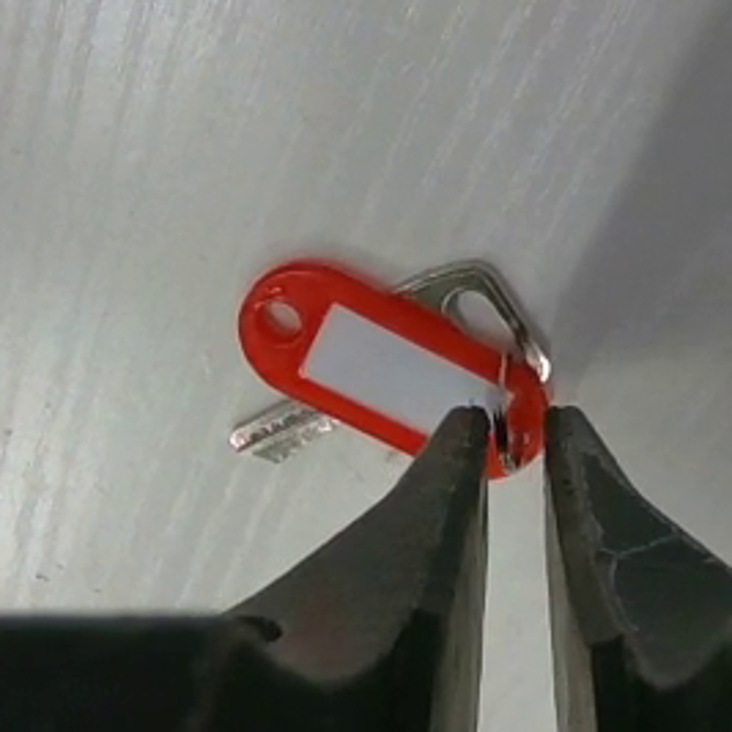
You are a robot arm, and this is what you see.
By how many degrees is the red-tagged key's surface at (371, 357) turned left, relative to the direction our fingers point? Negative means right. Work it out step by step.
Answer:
Normal (right, down, forward): (-0.20, 0.48, -0.85)
Fingers: (0.09, -0.81, 0.58)
Result: 5
